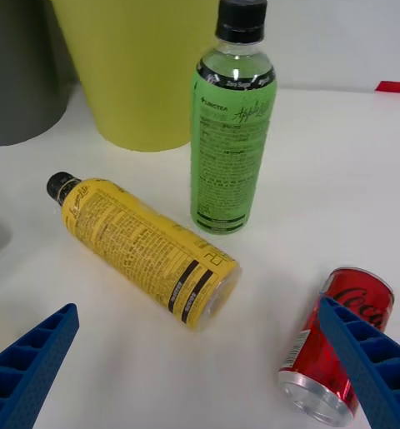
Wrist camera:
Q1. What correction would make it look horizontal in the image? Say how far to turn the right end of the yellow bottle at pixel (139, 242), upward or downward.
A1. turn it 37° upward

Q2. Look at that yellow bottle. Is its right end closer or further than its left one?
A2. closer

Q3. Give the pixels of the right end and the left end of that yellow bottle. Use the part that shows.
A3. (223, 304) and (52, 176)

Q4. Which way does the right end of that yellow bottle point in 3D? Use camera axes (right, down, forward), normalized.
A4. [0.78, 0.50, -0.38]

